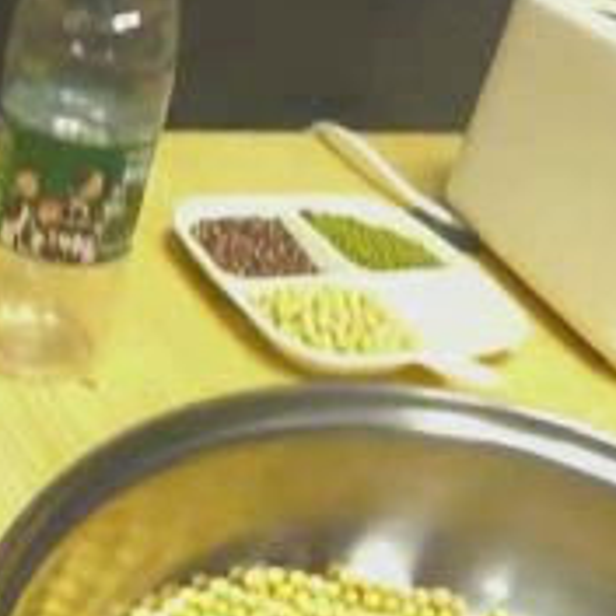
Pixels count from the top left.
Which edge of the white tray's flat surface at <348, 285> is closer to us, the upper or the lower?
Lower.

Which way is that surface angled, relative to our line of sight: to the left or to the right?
Right.

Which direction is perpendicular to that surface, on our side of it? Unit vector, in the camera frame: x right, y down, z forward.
[0.27, -0.84, -0.47]

